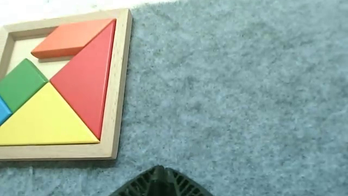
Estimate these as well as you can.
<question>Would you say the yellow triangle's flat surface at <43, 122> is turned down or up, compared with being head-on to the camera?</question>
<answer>Up</answer>
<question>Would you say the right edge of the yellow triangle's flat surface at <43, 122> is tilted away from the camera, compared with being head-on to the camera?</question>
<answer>No</answer>
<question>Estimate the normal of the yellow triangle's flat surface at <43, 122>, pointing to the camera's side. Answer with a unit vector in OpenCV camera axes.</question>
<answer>(-0.22, -0.40, -0.89)</answer>
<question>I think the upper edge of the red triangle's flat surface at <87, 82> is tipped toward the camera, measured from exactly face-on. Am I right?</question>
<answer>No</answer>
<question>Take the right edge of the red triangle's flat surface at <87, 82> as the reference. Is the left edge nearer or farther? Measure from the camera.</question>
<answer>Farther</answer>
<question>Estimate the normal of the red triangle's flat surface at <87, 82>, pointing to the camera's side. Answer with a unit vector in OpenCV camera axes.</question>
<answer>(-0.22, -0.41, -0.89)</answer>
